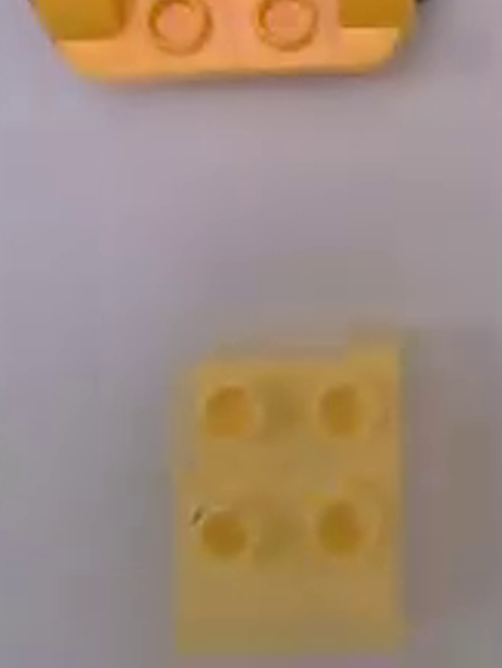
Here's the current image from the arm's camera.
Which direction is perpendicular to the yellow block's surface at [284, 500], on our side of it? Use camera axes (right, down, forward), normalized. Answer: (-0.13, 0.10, -0.99)
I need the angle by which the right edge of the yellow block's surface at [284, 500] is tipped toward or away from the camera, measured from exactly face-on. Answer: toward by 6°
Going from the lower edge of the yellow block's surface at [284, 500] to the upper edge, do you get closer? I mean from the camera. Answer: yes
